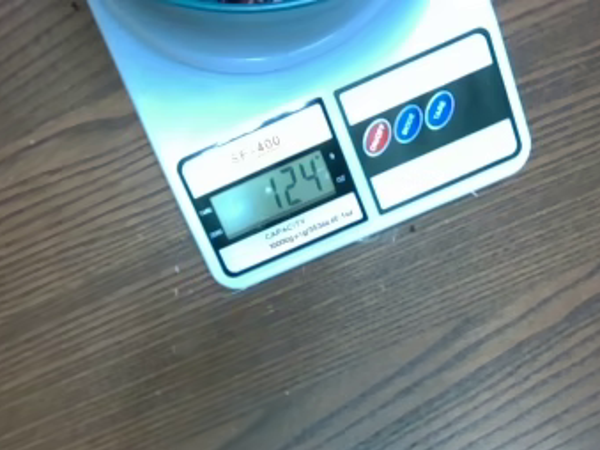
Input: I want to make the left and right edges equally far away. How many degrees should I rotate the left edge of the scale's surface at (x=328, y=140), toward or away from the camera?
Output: turn it away from the camera by 6 deg
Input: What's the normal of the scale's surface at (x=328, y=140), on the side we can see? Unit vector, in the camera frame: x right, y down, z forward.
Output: (0.06, 0.11, -0.99)
